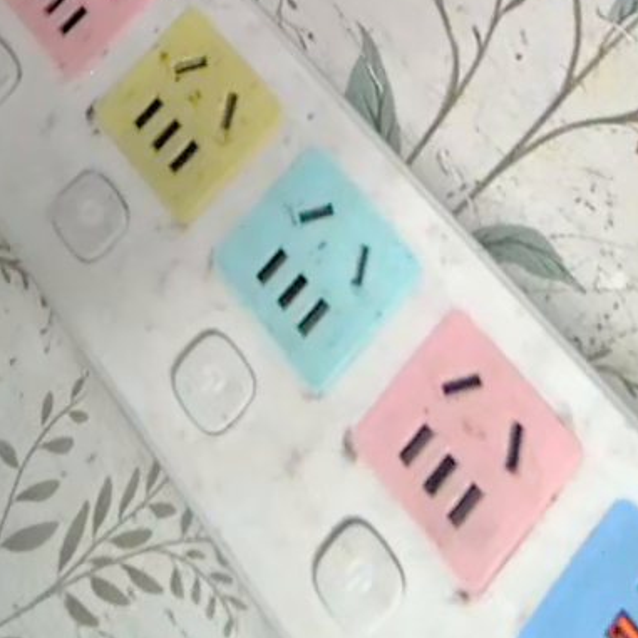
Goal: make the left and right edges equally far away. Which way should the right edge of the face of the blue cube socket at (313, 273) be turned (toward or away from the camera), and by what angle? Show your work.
Normal (right, down, forward): [-0.07, -0.03, -1.00]
Result: turn it 4 degrees away from the camera

